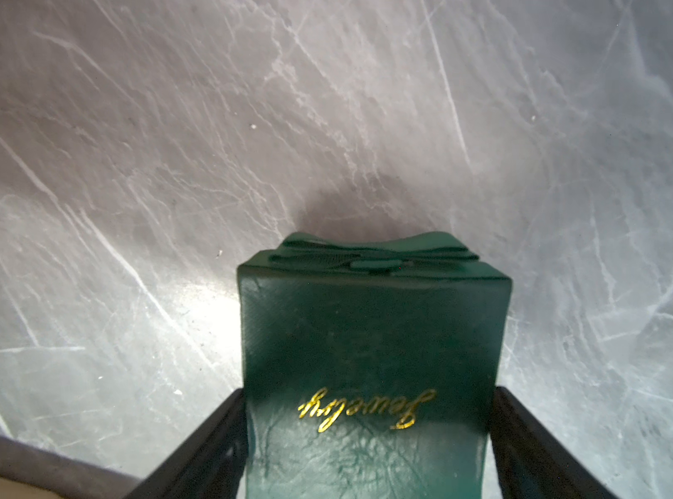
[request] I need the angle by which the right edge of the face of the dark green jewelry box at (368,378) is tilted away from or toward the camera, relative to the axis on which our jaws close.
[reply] away from the camera by 3°
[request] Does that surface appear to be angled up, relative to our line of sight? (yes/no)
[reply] no
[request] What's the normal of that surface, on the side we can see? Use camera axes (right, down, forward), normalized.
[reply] (-0.08, 0.18, -0.98)
